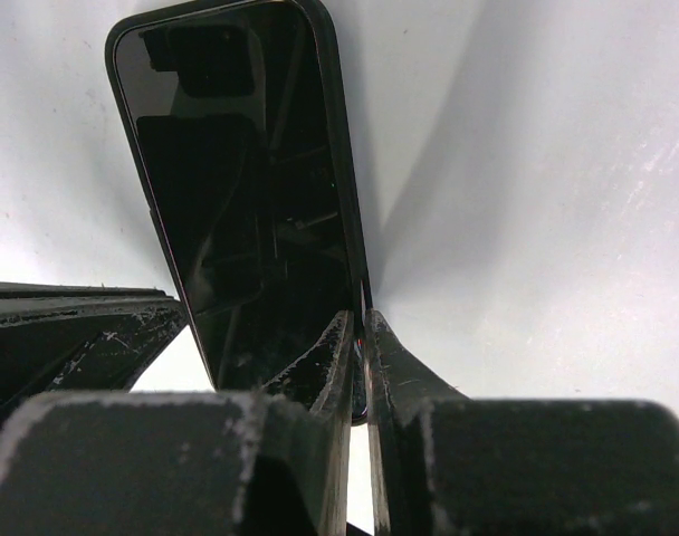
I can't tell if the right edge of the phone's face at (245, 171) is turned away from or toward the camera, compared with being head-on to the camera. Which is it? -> toward
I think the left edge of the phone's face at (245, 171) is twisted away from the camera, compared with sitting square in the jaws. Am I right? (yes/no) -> yes
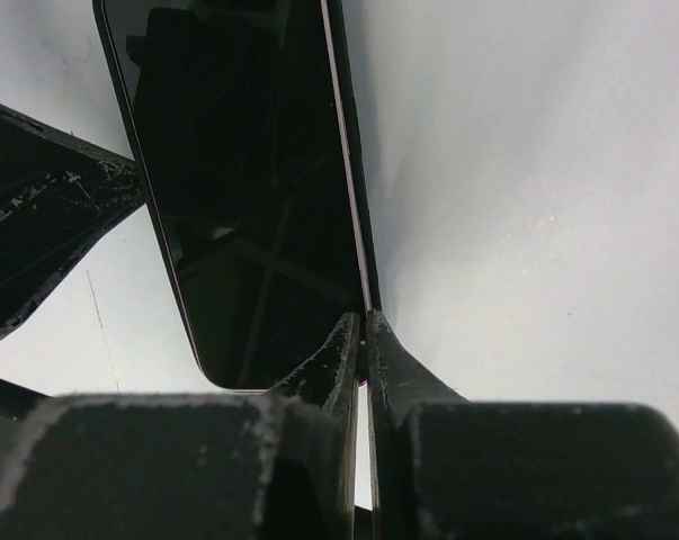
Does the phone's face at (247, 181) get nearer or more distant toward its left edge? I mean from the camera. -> more distant
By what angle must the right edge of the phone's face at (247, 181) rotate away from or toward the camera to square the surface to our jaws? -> turn it 8 deg away from the camera
